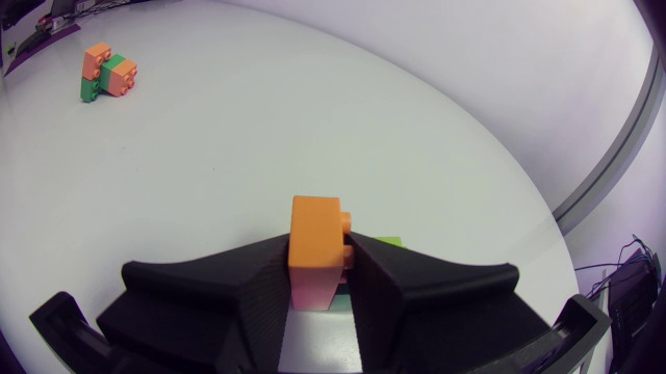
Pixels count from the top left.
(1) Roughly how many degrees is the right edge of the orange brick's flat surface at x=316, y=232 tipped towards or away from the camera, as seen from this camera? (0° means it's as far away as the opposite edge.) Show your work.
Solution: Normal (right, down, forward): (0.15, -0.60, -0.79)
Result: Away by 6°
